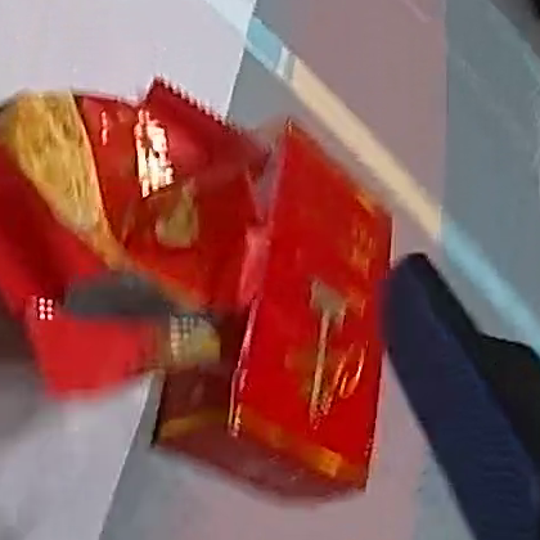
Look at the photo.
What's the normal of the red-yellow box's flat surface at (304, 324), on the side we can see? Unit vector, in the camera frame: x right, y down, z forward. [0.77, -0.23, -0.60]
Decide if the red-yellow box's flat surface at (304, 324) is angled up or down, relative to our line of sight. Up
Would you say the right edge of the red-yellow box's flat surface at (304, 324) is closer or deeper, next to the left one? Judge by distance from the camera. Deeper
